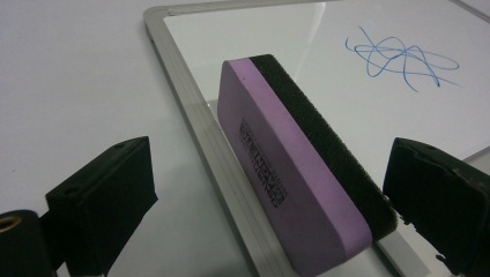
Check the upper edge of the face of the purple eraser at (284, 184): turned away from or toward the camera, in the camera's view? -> toward
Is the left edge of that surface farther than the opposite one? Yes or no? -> yes
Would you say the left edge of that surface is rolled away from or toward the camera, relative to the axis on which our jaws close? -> away
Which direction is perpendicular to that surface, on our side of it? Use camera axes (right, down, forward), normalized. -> x=-0.87, y=0.22, z=-0.44
